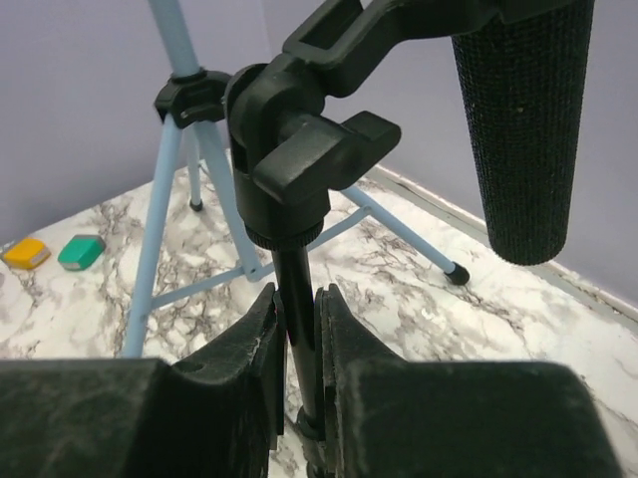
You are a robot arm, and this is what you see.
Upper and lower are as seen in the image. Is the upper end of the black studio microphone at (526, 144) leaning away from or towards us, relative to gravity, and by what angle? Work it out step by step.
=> Ends: upper (516, 11); lower (535, 264)
Axis, lower to upper (right, down, forward): (-0.45, -0.48, -0.75)
Up: (-0.12, -0.74, -0.66)
Result: Towards by 23 degrees.
